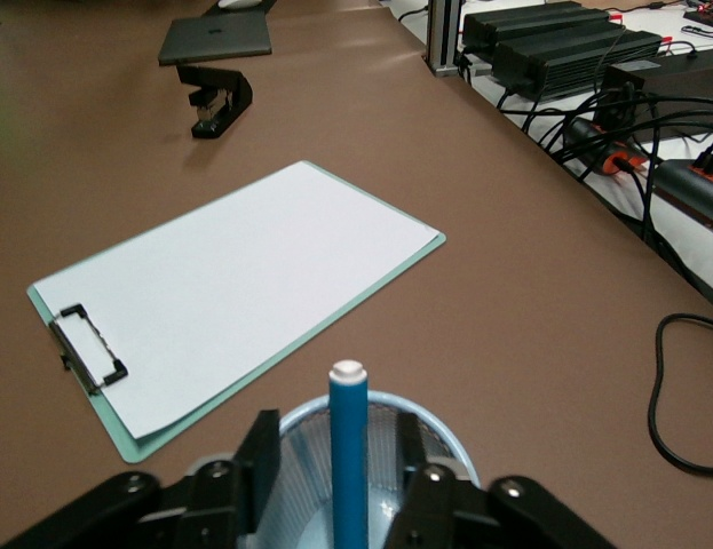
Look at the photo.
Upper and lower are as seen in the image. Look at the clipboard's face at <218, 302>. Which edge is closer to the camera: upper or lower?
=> Lower
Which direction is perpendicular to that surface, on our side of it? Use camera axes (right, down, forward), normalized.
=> x=-0.04, y=-0.74, z=-0.67
